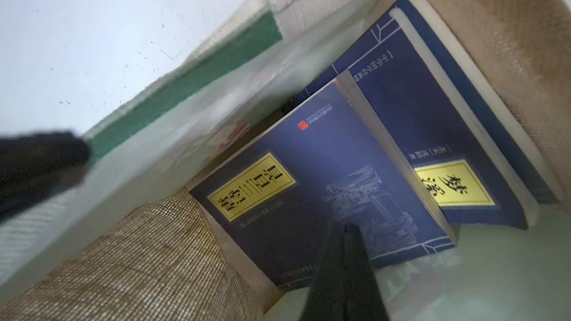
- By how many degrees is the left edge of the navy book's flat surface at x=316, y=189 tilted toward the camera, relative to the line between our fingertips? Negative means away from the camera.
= -17
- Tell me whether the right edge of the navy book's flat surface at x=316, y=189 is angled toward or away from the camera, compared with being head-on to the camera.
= toward the camera
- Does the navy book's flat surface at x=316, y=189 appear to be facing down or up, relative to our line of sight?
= down
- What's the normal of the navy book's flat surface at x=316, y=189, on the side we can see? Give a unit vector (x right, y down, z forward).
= [-0.46, 0.58, -0.68]
